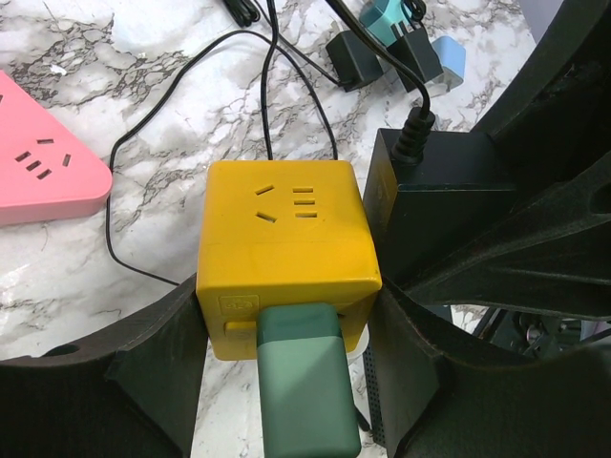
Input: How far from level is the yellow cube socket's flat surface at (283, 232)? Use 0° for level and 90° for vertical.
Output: 40°
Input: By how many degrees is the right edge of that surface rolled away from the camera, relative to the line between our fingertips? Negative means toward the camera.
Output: 4
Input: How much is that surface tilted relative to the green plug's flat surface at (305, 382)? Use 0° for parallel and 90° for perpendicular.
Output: 1°
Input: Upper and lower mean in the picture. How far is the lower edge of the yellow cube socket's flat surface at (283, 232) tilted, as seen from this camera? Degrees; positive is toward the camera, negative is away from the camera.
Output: 40
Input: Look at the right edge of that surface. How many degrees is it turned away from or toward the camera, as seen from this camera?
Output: 2° away
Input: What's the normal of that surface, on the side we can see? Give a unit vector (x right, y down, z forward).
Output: (0.07, -0.65, -0.76)
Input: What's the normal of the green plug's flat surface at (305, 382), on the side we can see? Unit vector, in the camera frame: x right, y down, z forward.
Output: (0.07, -0.66, -0.75)
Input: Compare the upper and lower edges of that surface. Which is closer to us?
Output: lower
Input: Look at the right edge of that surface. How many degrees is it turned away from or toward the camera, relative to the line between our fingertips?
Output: 4° away
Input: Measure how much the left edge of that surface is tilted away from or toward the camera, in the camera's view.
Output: 4° toward
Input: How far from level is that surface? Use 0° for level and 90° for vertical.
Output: 41°
